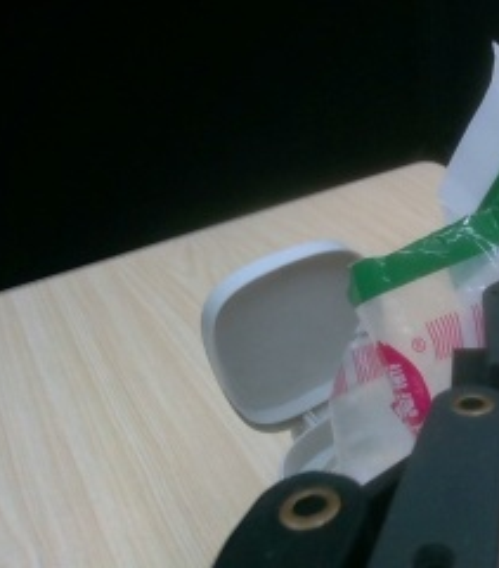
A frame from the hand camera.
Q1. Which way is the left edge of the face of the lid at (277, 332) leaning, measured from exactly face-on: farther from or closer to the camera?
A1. Closer to the camera

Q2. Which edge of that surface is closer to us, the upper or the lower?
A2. The upper edge

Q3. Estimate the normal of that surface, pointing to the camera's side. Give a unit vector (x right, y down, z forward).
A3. [0.41, 0.46, -0.79]

